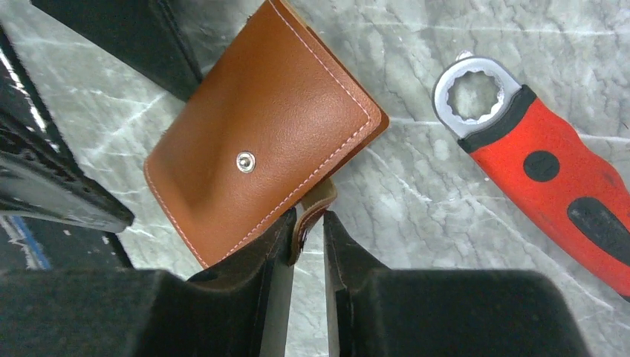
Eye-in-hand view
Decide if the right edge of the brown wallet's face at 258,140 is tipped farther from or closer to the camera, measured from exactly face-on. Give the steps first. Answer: Normal (right, down, forward): (-0.41, 0.08, -0.91)
Result: Closer.
